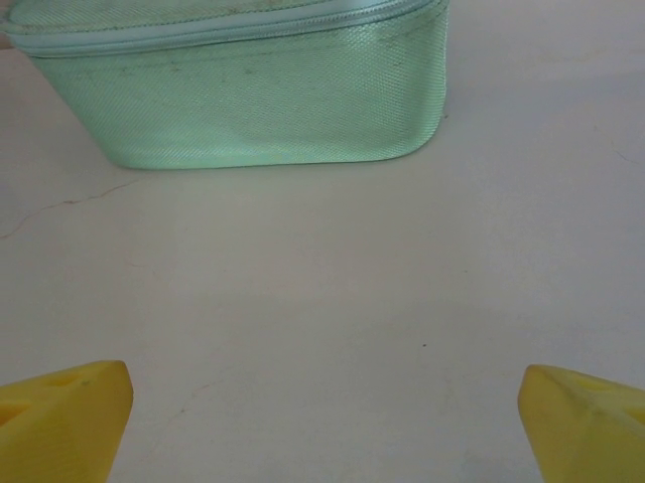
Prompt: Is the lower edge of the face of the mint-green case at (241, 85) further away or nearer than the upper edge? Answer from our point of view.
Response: further away

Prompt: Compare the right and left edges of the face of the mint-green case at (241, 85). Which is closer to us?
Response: the right edge

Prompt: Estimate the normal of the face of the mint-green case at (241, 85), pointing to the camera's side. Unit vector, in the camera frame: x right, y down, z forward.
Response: x=-0.10, y=0.81, z=-0.58

